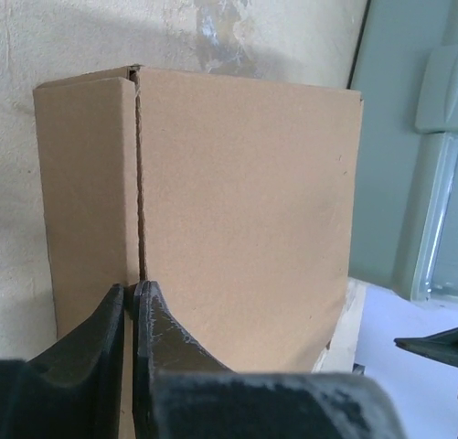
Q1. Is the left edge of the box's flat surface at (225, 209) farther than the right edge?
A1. No.

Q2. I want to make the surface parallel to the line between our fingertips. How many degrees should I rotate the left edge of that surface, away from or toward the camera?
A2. Turn it away from the camera by 47 deg.

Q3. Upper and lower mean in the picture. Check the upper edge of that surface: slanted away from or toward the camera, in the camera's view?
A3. Toward.

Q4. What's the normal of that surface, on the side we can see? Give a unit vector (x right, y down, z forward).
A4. x=0.84, y=0.14, z=-0.52

